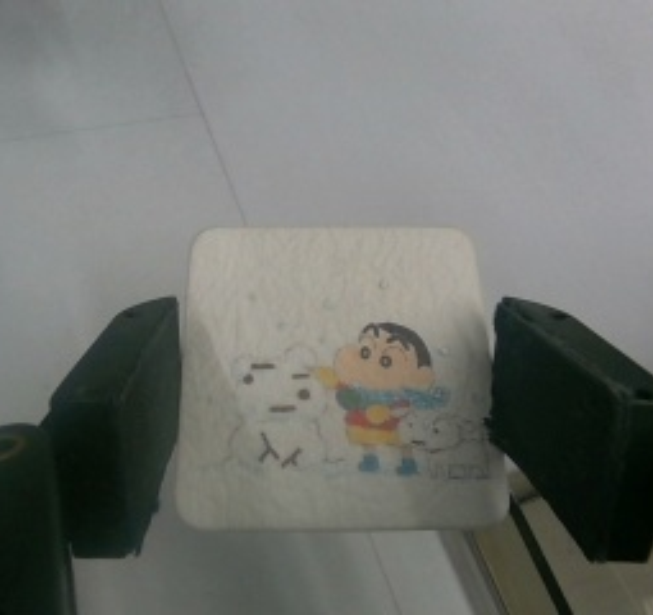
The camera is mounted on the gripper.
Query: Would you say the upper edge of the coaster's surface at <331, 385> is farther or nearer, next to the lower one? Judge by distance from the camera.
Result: Farther
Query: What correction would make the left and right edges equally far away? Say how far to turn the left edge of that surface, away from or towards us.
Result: Turn it away from us by 4°
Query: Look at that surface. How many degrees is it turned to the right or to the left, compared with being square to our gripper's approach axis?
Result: To the left by 1°
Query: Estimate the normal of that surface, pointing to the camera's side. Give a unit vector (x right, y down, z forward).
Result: (0.05, -0.36, -0.93)
